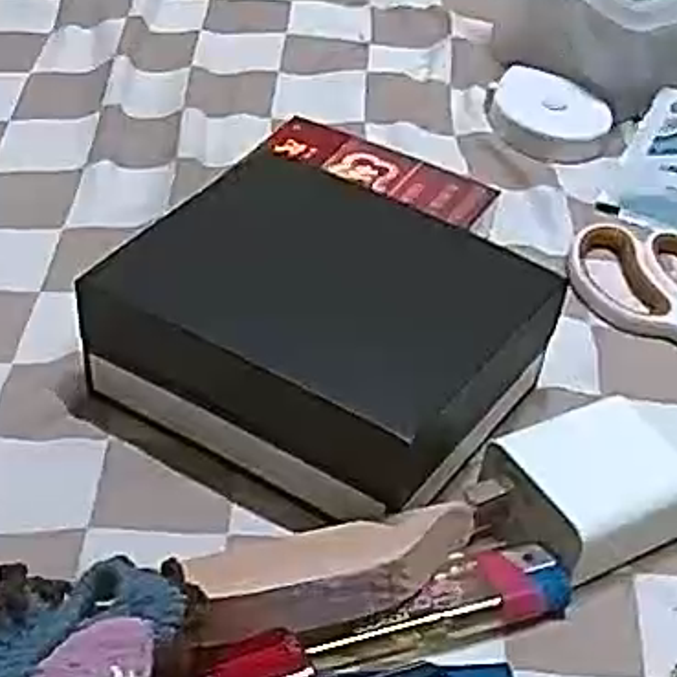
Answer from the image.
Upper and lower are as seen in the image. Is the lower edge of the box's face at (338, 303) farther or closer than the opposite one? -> closer
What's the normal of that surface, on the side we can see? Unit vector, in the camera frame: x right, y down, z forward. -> x=0.09, y=-0.74, z=-0.67
